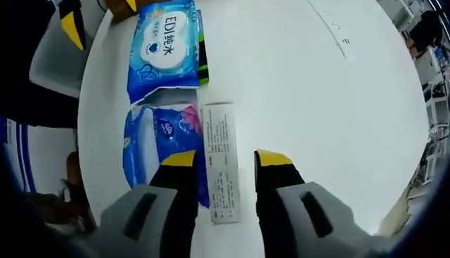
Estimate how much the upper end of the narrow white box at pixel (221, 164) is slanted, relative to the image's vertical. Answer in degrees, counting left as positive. 5
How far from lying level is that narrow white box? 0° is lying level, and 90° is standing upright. 0 degrees
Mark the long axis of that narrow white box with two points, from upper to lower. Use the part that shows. (217, 102) and (227, 223)
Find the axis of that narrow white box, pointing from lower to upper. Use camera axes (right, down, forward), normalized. (-0.07, -0.99, 0.08)
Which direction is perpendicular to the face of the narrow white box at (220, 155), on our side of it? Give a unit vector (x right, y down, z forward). (0.00, -0.09, -1.00)
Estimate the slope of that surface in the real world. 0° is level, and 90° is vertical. 2 degrees
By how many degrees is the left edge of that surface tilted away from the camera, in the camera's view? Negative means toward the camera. 2
